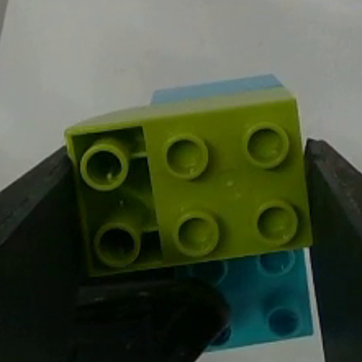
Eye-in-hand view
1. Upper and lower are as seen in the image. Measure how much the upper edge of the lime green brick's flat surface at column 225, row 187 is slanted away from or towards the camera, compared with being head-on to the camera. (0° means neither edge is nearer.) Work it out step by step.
Normal (right, down, forward): (0.03, 0.19, -0.98)
Result: 11° towards
